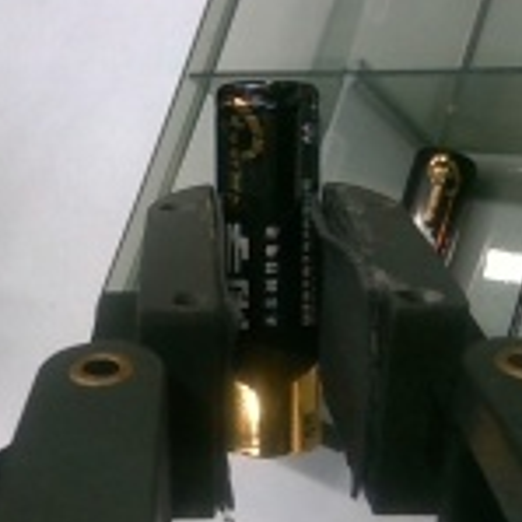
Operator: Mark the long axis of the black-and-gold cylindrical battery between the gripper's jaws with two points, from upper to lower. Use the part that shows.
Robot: column 262, row 81 and column 285, row 453
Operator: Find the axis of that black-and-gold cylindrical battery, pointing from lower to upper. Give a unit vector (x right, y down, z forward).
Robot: x=-0.06, y=-1.00, z=-0.05
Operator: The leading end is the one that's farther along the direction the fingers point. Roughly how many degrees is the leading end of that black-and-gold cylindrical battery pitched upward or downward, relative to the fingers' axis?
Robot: 75 degrees upward
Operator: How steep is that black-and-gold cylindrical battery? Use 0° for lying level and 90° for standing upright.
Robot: 23 degrees
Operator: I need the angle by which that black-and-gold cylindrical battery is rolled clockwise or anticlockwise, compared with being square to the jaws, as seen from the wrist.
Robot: 4 degrees anticlockwise
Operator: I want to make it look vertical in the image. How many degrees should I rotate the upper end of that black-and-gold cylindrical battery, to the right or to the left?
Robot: turn it 4 degrees to the right
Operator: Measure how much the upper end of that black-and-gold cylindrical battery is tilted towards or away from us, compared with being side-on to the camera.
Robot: 4 degrees towards us
